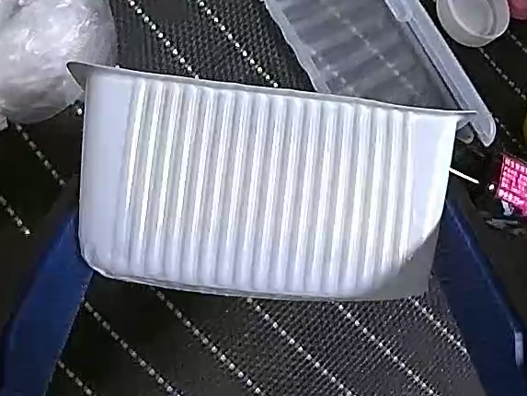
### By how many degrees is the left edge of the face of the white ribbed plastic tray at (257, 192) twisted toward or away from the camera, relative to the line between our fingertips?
Toward the camera by 4°.

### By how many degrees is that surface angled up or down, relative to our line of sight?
Down by 5°.

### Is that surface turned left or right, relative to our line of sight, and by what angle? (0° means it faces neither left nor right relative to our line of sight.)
Right by 5°.

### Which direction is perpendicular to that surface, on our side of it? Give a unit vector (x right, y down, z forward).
(0.09, 0.09, -0.99)

